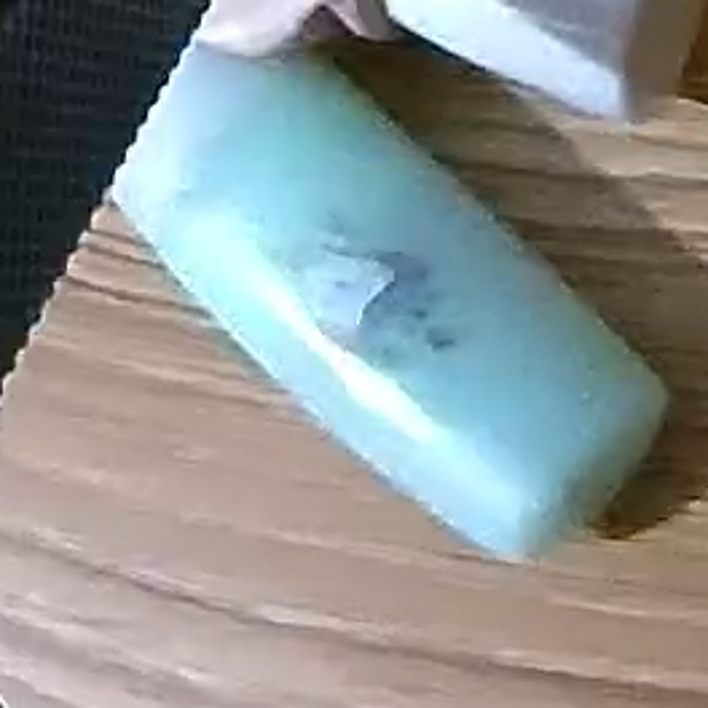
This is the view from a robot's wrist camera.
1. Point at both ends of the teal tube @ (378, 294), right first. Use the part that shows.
(606, 504) and (167, 67)
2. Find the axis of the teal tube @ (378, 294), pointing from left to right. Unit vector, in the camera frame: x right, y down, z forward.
x=0.62, y=0.67, z=-0.41
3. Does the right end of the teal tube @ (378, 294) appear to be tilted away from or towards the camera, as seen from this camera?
towards
